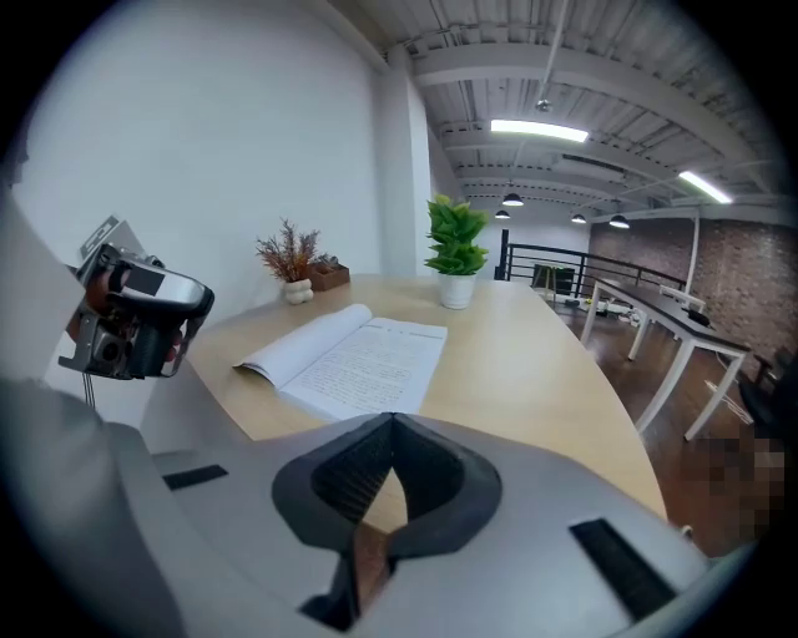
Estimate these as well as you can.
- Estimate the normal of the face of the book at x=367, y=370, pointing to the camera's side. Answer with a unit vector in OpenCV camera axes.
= [-0.01, -0.91, -0.40]
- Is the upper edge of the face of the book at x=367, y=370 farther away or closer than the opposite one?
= farther away
